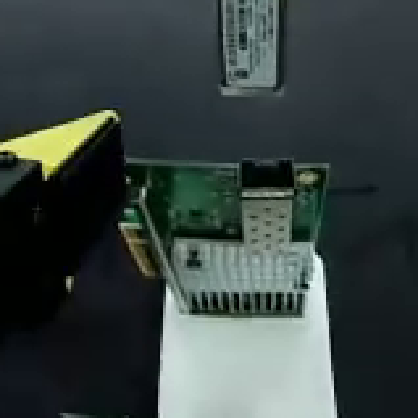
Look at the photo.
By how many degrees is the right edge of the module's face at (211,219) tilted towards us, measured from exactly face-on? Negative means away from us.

6

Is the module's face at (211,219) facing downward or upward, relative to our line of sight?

down

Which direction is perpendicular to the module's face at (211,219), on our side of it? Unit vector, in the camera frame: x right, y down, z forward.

x=-0.06, y=0.83, z=-0.55

